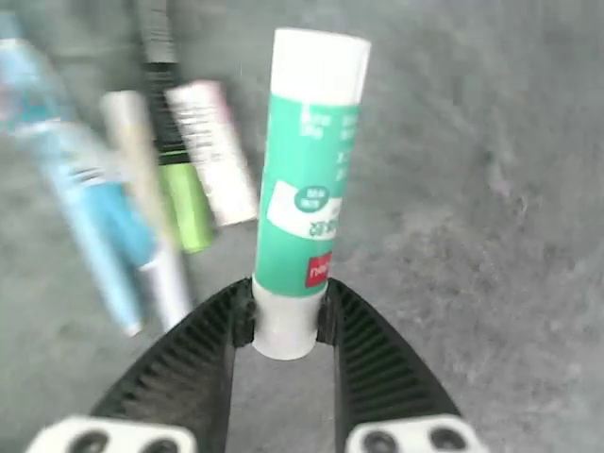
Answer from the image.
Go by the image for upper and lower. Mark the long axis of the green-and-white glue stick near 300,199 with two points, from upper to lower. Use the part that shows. 321,31 and 280,359
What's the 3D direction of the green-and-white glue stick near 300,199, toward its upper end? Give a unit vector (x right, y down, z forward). (0.12, -0.86, -0.50)
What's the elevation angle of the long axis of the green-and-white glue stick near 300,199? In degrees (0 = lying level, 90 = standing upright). 14 degrees
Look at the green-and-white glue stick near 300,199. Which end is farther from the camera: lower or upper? lower
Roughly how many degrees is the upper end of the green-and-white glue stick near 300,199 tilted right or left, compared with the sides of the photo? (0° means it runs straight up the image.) right by 7 degrees
